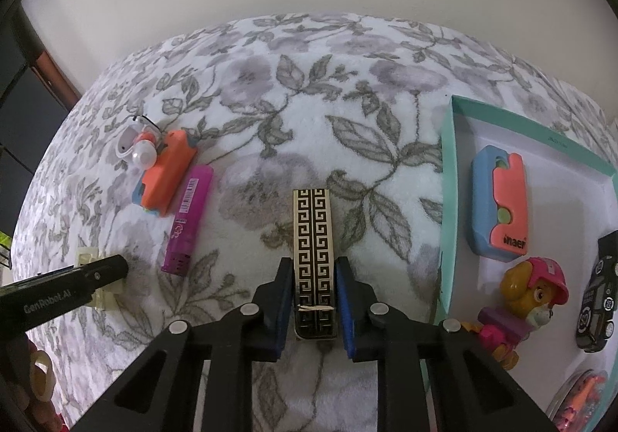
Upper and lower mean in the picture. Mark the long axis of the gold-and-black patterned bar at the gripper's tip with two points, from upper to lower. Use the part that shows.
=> (311,188) and (315,339)
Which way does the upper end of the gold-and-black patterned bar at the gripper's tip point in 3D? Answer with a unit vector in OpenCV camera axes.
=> [-0.02, -0.91, 0.42]
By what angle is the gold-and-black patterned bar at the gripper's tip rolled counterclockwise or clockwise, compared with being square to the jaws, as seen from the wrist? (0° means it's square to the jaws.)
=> 2 deg counterclockwise
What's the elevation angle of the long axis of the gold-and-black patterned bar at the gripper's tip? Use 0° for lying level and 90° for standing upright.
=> 3 deg
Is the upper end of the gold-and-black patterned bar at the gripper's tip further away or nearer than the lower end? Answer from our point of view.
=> Further away
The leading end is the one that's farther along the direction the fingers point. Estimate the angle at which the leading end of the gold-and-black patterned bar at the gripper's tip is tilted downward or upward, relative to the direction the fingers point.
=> 47 deg upward
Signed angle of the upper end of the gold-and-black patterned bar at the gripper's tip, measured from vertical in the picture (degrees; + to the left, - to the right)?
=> 2
